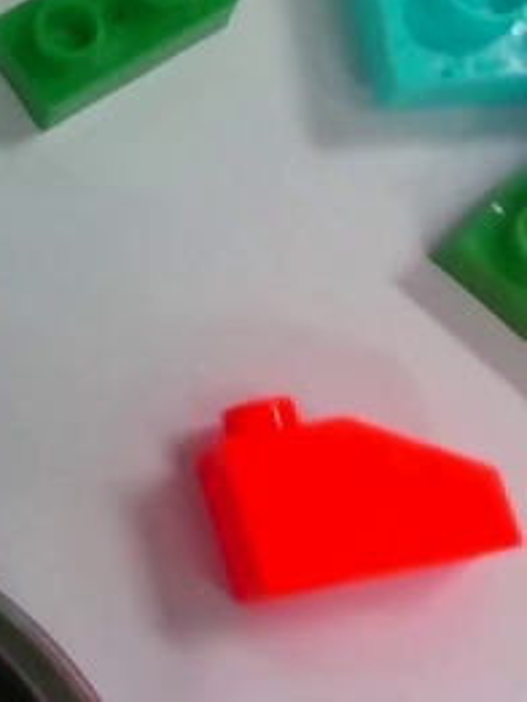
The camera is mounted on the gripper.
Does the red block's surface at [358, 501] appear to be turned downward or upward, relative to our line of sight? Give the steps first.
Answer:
Normal (right, down, forward): x=0.24, y=-0.22, z=-0.94
Result: Upward
